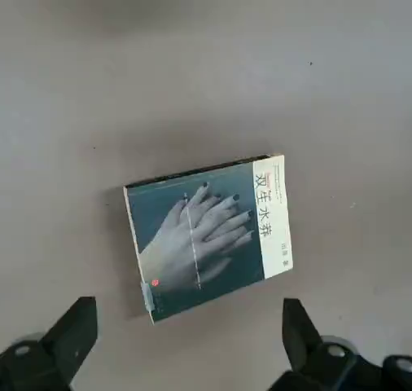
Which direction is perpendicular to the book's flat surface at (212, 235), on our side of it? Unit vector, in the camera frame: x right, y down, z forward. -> (0.44, 0.15, -0.89)
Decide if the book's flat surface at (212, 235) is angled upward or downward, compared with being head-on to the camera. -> Downward
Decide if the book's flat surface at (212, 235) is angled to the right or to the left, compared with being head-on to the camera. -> To the right
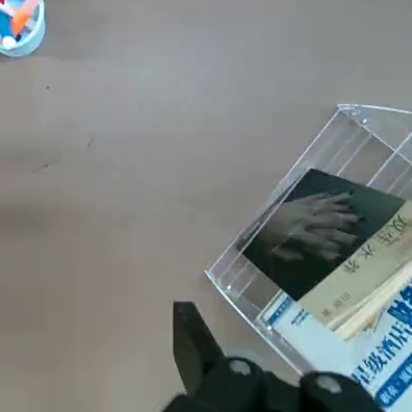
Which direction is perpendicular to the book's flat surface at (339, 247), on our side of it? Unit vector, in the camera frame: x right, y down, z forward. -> (-0.63, -0.61, -0.49)
